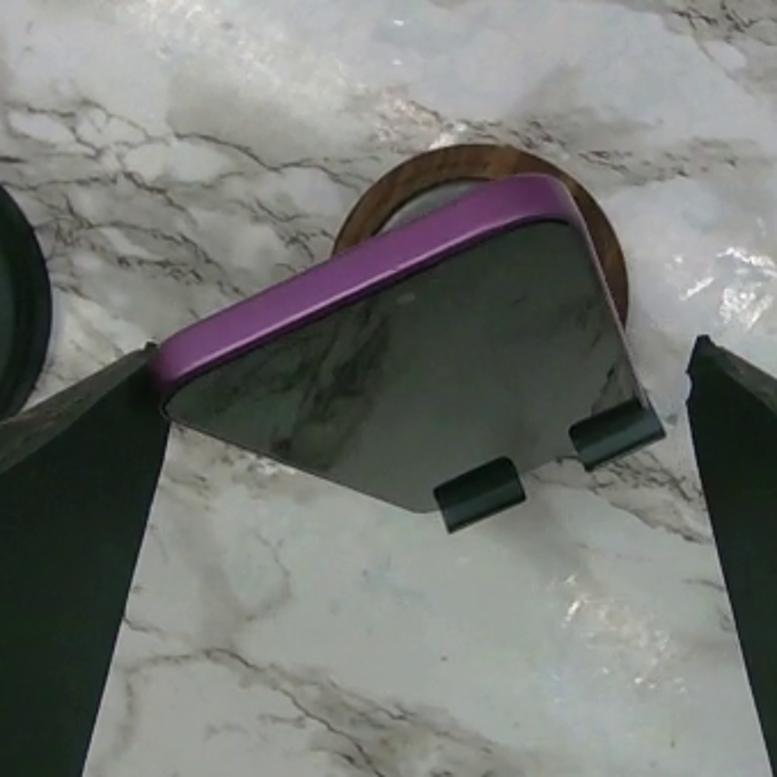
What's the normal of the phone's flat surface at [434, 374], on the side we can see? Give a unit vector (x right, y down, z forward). x=0.33, y=0.89, z=-0.31
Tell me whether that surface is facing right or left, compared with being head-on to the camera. Right
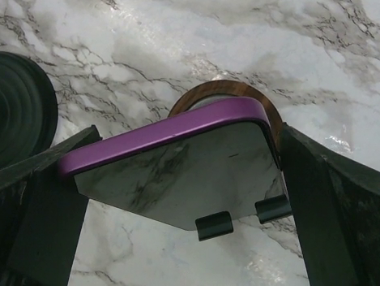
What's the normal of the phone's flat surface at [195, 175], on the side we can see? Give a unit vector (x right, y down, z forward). x=0.21, y=0.90, z=-0.38
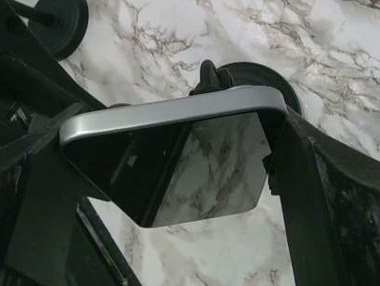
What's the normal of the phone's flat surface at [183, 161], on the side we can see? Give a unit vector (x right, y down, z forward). x=0.20, y=0.82, z=-0.54
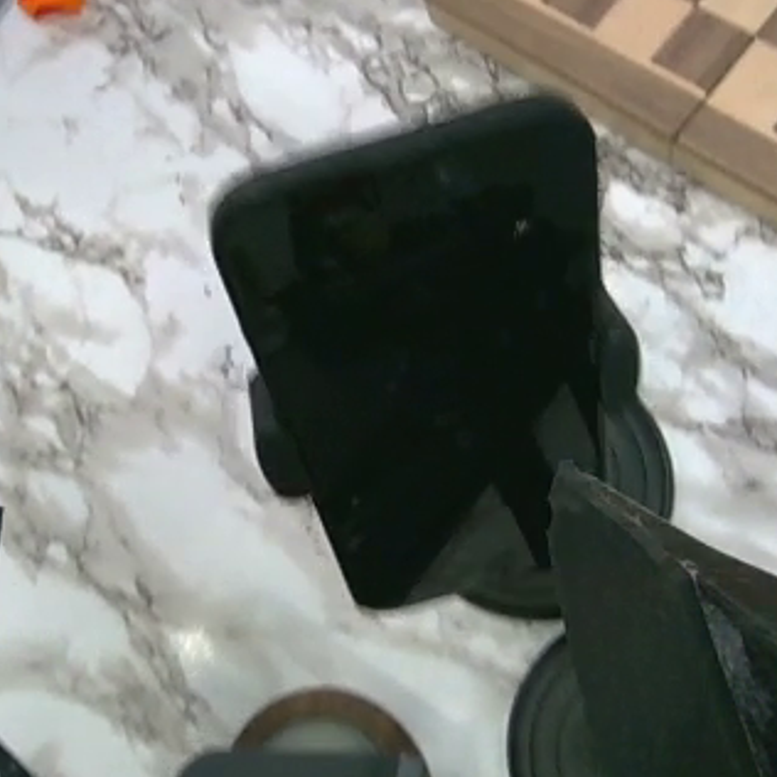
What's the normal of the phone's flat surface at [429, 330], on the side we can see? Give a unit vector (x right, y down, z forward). x=0.17, y=0.66, z=-0.73
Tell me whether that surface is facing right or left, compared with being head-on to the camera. Right
